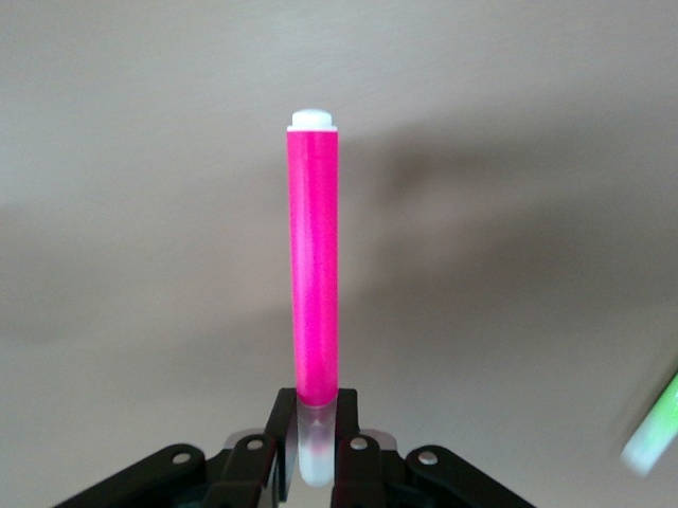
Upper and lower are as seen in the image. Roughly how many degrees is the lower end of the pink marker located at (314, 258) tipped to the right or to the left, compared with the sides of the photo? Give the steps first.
Ends: lower (315, 406); upper (312, 111)
Result: 1 degree to the right

